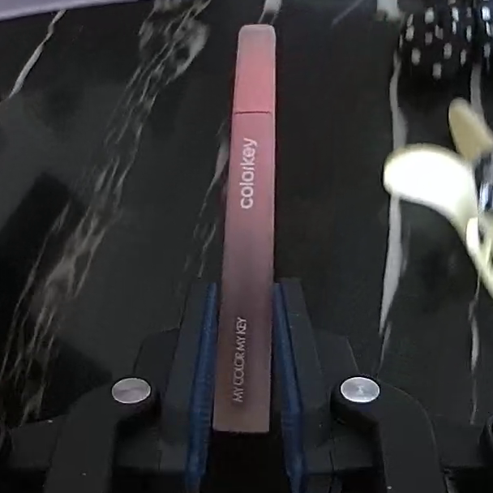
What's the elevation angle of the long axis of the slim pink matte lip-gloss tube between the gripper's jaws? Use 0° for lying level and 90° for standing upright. 1°.
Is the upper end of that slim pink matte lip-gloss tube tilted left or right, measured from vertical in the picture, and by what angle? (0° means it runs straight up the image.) 3° right.
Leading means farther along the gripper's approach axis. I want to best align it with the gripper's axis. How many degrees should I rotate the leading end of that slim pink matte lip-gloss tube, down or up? Turn it 44° down.
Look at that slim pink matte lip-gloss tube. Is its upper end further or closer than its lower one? Further.
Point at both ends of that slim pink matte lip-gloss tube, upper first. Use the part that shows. x=258, y=25 and x=239, y=432
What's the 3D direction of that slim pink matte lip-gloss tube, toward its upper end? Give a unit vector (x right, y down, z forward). [0.04, -0.93, 0.37]
